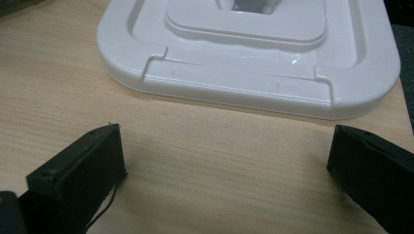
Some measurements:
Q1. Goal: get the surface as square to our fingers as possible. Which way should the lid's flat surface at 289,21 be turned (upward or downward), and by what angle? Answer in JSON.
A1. {"turn": "down", "degrees": 44}

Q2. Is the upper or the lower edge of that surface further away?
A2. Upper.

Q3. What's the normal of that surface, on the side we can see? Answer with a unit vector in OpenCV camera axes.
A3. (-0.01, -0.44, -0.90)

